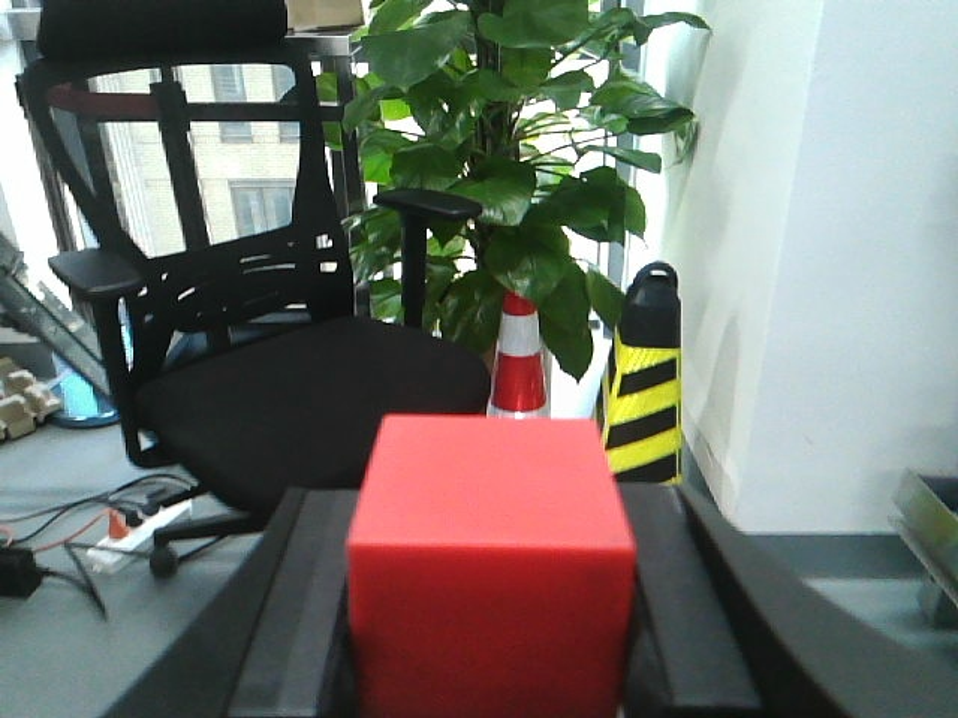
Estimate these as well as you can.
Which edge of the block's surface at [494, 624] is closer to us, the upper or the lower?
upper

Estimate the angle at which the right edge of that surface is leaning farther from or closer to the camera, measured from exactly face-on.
farther by 3°

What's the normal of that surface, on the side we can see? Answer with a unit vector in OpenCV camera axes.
(0.02, 0.42, -0.91)

